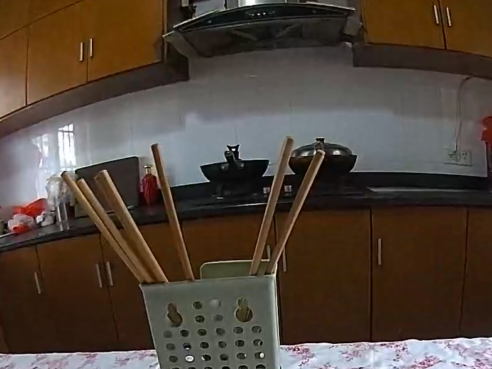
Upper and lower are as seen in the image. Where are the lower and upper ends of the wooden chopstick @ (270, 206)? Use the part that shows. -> (252, 275) and (290, 137)
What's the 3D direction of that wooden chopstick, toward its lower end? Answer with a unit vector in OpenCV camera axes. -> [-0.21, 0.92, 0.34]
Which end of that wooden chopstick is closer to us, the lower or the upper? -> the upper end
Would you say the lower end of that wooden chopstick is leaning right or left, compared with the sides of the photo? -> left
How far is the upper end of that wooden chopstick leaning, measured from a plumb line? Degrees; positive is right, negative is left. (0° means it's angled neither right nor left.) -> 18
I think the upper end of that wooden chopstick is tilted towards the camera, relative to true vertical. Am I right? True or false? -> true
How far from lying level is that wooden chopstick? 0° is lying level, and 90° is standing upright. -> 65°
